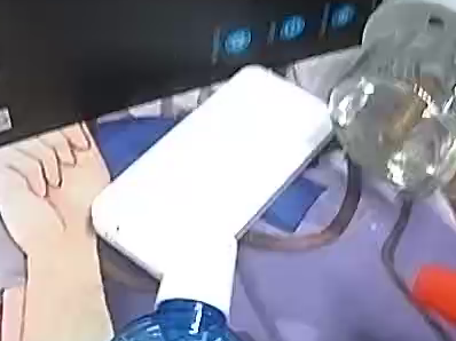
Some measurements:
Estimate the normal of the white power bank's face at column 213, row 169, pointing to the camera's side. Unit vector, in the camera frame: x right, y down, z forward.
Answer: x=0.10, y=-0.61, z=-0.79
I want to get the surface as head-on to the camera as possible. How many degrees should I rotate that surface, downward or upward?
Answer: Turn it downward by 38 deg.
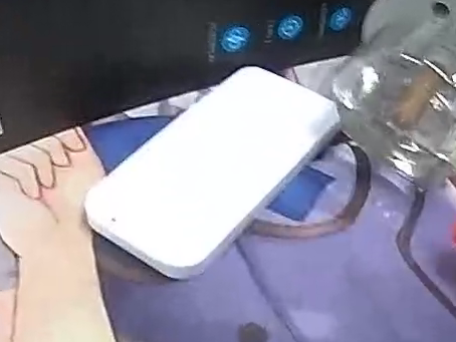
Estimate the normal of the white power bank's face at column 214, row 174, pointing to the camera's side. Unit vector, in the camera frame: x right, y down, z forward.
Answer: x=0.07, y=-0.69, z=-0.72
